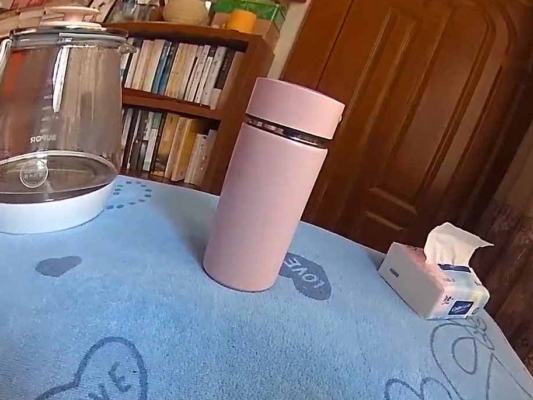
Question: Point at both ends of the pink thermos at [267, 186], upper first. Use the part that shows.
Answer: [297, 85] and [238, 291]

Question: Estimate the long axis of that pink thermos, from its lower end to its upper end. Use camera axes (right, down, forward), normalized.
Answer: (0.26, -0.92, -0.29)

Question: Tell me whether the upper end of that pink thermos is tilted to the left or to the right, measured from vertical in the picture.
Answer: right

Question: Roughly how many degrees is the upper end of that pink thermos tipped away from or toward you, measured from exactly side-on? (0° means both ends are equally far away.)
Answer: toward by 16°

